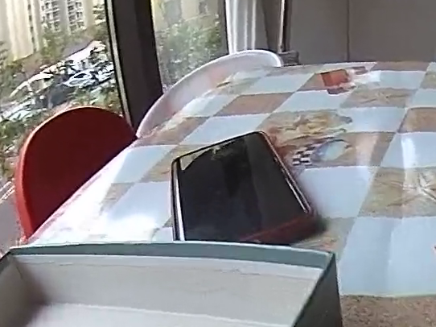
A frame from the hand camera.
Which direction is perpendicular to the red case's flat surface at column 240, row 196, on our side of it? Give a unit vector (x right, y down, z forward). x=-0.24, y=-0.90, z=-0.35
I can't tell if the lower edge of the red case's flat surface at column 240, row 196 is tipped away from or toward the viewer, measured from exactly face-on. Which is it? toward the viewer
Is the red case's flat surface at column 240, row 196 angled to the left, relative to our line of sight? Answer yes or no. yes
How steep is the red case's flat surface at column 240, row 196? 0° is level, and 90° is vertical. 1°
